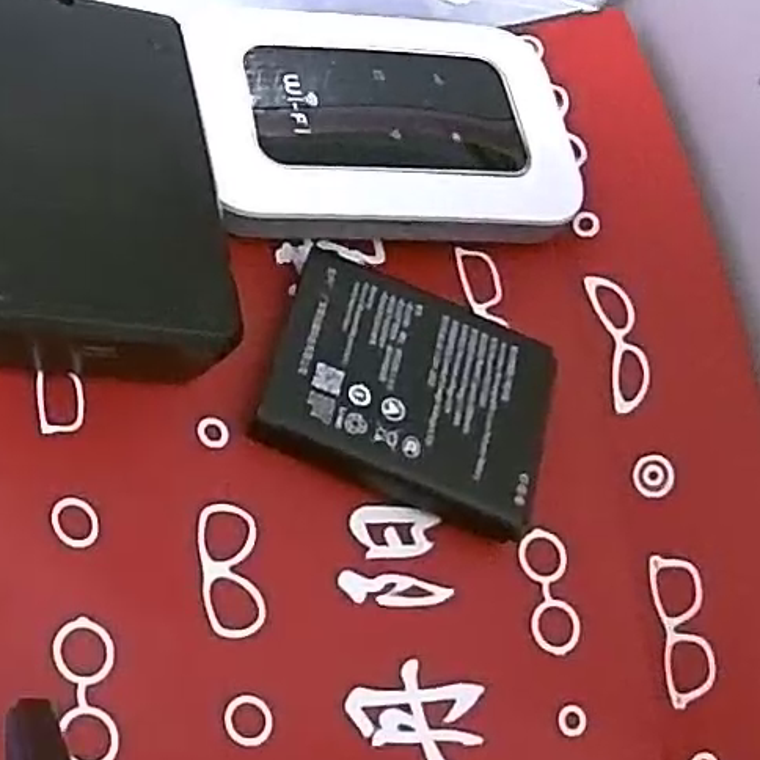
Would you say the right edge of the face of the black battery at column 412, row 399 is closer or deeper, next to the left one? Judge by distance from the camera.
Deeper
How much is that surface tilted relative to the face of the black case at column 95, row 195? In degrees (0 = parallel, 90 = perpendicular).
12 degrees
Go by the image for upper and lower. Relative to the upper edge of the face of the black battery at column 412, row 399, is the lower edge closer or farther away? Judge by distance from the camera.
Closer
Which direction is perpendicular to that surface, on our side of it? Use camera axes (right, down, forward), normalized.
x=0.36, y=-0.45, z=-0.82
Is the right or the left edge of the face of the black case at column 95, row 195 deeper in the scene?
Right
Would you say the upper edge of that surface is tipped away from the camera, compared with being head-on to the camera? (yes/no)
Yes
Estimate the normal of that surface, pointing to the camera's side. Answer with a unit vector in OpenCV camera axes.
x=0.55, y=-0.41, z=-0.73
